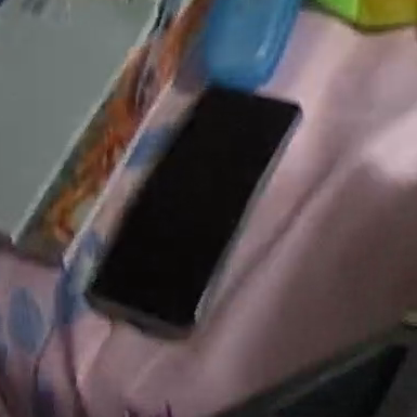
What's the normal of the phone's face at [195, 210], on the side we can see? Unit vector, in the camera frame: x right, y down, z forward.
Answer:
[-0.29, -0.64, -0.71]
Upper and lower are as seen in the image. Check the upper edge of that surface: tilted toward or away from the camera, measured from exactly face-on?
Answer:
away from the camera
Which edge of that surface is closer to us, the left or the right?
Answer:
the right edge
